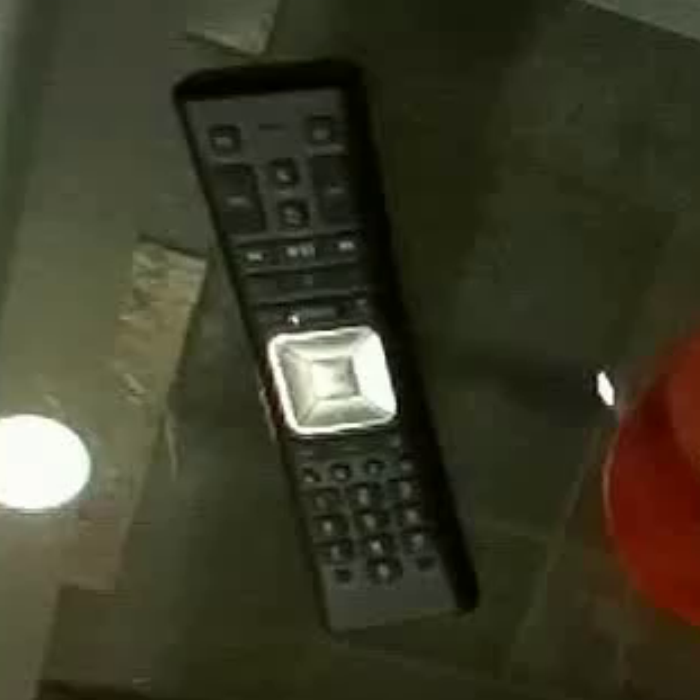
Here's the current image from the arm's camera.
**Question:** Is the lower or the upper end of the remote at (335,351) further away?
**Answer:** lower

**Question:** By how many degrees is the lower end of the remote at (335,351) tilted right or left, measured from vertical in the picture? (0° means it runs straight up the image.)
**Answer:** right by 14°

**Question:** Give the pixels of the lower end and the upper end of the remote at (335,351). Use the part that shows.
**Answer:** (402,625) and (265,63)

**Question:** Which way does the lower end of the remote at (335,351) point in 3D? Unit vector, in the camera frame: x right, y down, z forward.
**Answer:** (0.19, 0.92, 0.35)

